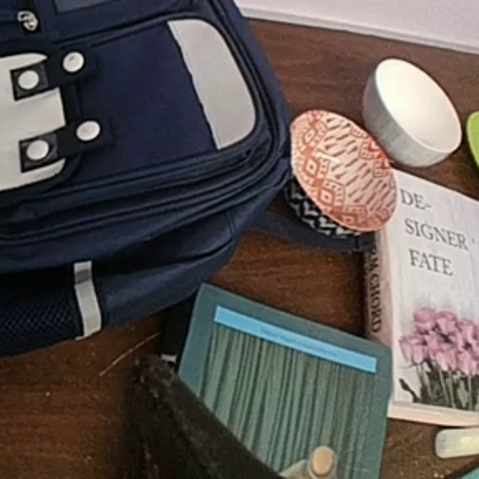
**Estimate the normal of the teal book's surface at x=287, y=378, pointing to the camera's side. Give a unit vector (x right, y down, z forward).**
x=0.47, y=-0.44, z=-0.76

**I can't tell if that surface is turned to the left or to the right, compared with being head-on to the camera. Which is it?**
Right

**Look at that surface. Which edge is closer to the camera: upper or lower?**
Lower

